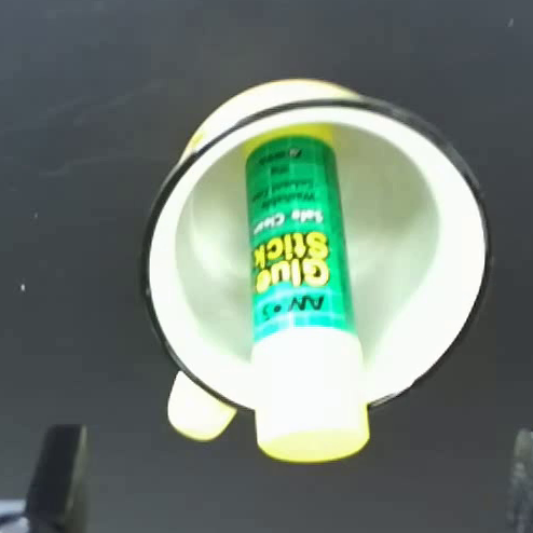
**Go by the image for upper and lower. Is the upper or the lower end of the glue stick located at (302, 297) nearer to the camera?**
lower

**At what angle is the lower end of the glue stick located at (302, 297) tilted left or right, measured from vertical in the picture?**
6° right

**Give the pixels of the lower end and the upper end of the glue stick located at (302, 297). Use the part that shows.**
(319, 461) and (285, 127)

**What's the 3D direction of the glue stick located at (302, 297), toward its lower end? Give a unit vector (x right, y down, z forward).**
(0.08, 0.90, -0.44)

